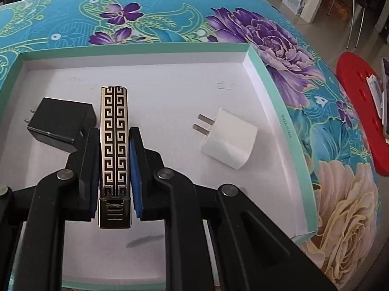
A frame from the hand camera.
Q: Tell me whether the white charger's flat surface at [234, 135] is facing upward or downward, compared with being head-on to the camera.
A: Up.
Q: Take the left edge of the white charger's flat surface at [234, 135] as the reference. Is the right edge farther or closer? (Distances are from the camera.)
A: Farther.
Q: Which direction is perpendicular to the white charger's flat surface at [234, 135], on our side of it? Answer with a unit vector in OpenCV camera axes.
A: [0.22, -0.39, -0.89]
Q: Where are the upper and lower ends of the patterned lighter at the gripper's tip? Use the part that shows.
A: [112, 86] and [117, 228]
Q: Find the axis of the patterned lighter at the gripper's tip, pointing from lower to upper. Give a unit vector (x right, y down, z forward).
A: [-0.15, -0.98, 0.13]
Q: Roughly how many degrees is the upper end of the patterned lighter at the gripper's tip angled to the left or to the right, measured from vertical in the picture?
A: Left by 2 degrees.
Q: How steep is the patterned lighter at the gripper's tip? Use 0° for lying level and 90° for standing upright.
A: 12 degrees.
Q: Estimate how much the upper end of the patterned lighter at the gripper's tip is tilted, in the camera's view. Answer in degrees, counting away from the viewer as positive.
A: 7
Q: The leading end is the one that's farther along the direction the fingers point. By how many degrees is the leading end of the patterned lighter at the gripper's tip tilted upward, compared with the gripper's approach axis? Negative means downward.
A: 48
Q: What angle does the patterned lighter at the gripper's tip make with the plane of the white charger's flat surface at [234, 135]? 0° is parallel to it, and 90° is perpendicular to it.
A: 14 degrees.
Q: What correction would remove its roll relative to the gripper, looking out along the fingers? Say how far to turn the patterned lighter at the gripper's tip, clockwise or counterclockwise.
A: Turn it CW by 2 degrees.
